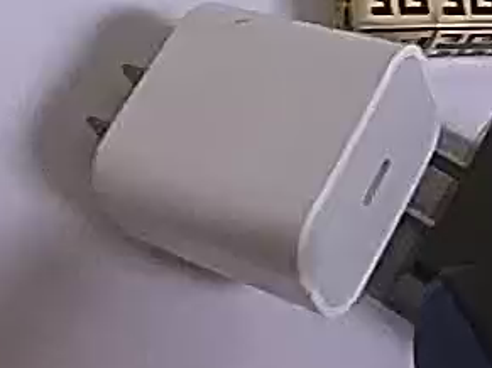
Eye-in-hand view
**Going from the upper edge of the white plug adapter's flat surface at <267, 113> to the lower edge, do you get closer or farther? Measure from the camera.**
Closer

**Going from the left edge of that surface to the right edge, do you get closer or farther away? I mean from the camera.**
Closer

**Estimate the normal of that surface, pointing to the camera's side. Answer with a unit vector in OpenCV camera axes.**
[-0.36, -0.45, -0.82]

